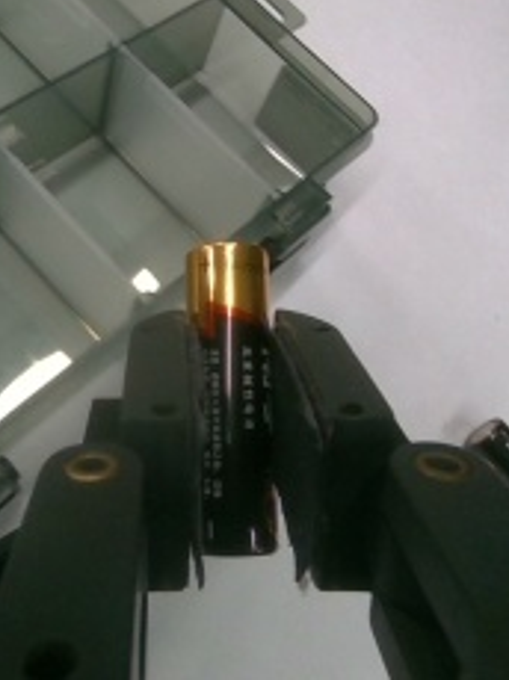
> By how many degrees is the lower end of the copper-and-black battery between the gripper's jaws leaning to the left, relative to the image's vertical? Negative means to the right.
-1
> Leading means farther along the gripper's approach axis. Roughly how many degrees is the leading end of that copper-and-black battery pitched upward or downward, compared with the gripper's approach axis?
Up by 57°.
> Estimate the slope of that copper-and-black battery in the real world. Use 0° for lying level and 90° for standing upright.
6°.
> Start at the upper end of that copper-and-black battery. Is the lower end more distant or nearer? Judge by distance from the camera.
Nearer.
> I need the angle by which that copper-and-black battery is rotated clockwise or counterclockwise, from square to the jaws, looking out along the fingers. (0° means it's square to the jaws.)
0°.
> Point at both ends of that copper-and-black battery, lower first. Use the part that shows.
x=239, y=554 and x=231, y=243
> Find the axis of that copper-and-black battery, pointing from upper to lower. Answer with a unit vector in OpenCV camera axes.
[0.03, 0.97, -0.24]
